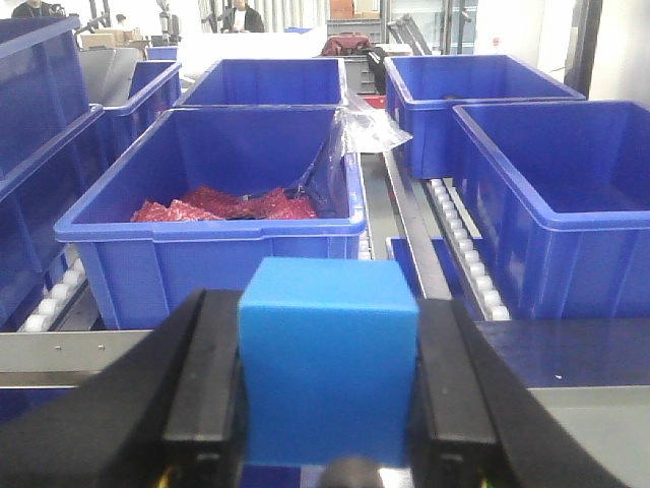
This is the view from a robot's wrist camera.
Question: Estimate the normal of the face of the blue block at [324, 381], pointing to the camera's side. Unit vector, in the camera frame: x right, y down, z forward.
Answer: (0.00, 0.50, -0.87)

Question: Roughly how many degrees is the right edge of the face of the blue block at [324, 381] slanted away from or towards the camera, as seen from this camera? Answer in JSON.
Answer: {"direction": "none", "degrees": 0}

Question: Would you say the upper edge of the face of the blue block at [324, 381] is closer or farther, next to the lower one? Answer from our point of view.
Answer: Closer.

